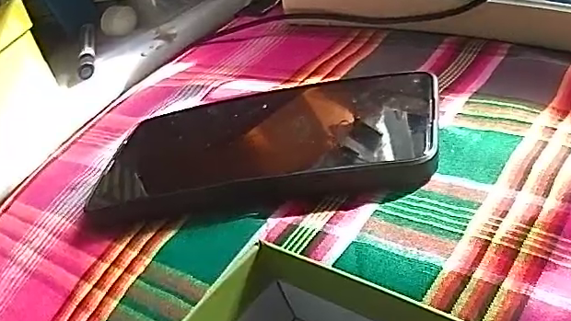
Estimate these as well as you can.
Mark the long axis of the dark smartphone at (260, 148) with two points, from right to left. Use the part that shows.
(441, 124) and (82, 188)

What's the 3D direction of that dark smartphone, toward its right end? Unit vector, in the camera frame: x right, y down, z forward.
x=0.94, y=-0.13, z=-0.30

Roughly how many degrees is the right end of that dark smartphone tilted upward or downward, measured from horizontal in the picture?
10° upward

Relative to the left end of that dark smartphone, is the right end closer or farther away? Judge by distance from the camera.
Closer

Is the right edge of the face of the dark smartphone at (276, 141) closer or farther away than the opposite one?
Closer

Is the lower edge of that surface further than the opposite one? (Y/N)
N

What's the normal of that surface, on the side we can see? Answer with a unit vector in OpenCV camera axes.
x=-0.29, y=-0.78, z=-0.56

